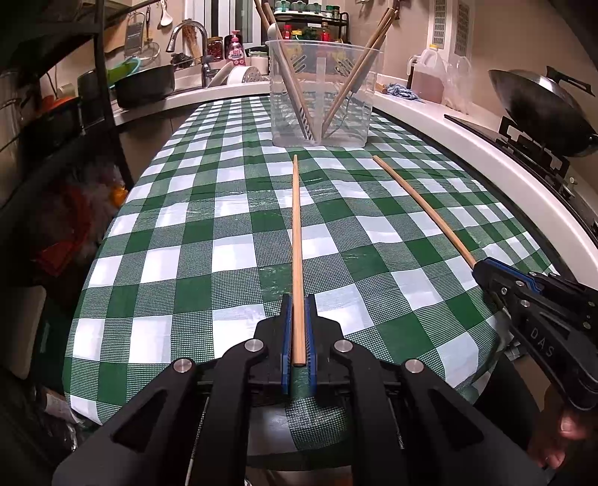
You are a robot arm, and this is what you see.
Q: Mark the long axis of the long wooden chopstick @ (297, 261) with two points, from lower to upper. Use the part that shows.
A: (299, 366) and (295, 154)
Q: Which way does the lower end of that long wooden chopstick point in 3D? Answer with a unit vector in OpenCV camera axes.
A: [0.02, 0.69, -0.73]
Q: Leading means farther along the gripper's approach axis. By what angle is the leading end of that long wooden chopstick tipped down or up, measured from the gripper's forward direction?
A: 28° up
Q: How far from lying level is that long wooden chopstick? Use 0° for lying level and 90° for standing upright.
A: 2°
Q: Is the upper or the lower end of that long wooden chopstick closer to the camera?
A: lower
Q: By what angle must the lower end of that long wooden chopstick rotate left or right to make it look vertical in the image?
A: turn it 1° left
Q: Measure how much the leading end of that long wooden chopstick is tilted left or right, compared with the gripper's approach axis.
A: 1° left
